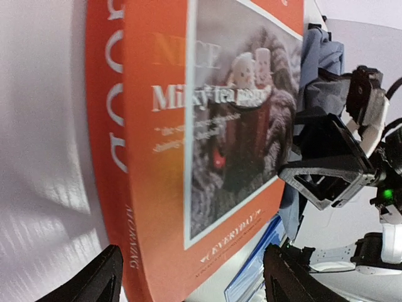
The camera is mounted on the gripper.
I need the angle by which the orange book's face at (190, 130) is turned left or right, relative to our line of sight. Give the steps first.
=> Normal (right, down, forward): x=0.75, y=0.25, z=-0.61
Result: 47 degrees right
